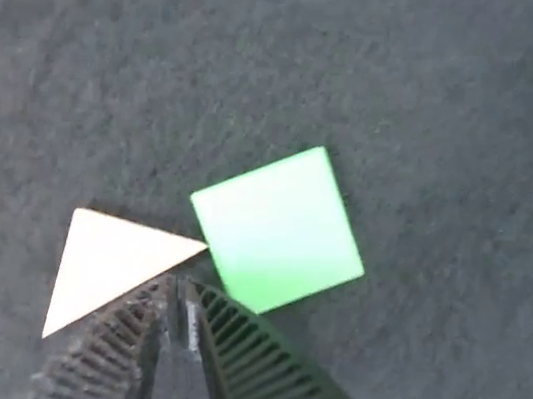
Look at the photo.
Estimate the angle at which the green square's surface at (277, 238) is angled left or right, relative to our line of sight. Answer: Right by 10 deg.
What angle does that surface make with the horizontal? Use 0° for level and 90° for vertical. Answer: 3 deg.
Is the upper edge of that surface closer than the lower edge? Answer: Yes.
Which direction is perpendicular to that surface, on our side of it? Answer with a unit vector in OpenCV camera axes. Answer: [0.15, 0.24, -0.96]
